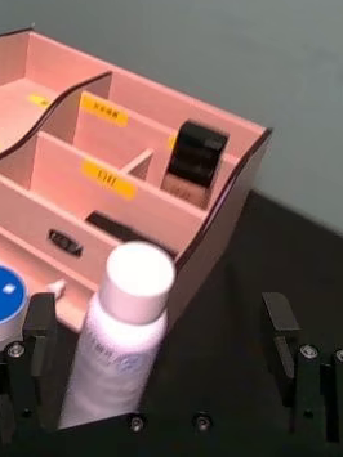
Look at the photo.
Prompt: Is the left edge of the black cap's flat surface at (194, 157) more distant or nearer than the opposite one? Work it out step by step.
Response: Normal (right, down, forward): [-0.28, 0.54, -0.80]
Result: More distant

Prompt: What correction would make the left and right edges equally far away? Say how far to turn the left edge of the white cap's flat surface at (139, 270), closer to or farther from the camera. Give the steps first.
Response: Normal (right, down, forward): [0.21, -0.61, -0.77]
Result: Turn it farther from the camera by 11°

